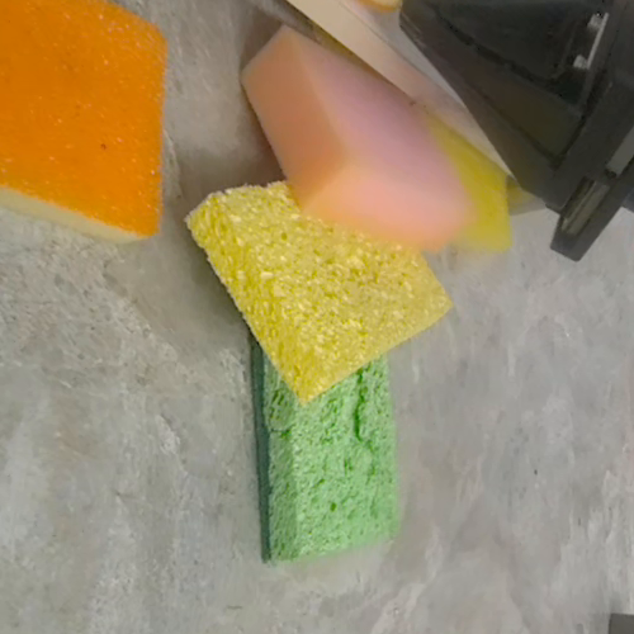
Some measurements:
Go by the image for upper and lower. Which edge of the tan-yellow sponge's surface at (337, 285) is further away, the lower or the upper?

upper

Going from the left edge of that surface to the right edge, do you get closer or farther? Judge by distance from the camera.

farther

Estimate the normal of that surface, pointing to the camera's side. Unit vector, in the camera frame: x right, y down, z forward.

[0.67, -0.51, -0.54]

